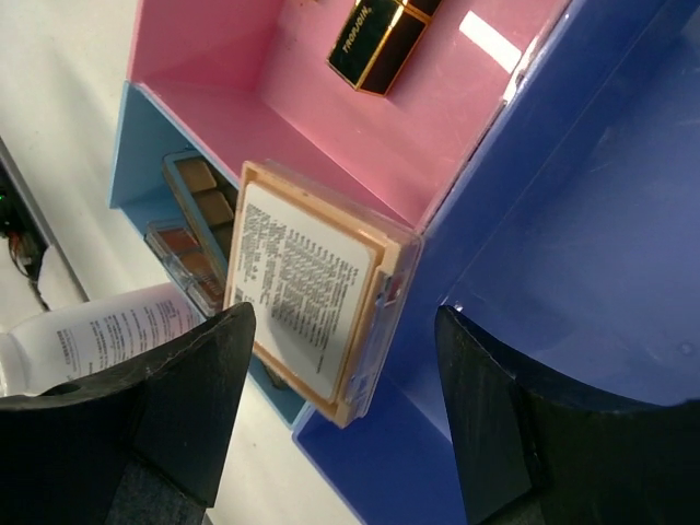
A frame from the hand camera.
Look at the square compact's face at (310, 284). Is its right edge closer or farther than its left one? Closer.
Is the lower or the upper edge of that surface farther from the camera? Lower.
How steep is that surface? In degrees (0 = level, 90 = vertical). 1 deg.
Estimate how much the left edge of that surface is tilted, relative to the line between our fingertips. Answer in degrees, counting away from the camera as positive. 38
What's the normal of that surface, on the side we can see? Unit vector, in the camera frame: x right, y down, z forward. [-0.64, 0.19, -0.75]
